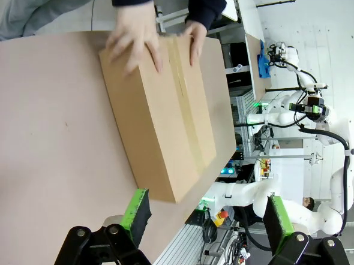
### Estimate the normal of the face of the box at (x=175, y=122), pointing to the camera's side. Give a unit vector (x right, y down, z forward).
x=0.84, y=-0.03, z=-0.55

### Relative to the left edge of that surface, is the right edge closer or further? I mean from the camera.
Further

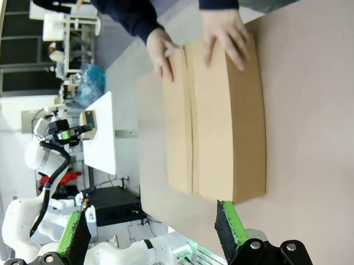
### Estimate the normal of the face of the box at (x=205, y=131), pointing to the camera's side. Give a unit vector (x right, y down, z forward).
x=-0.85, y=0.04, z=-0.53

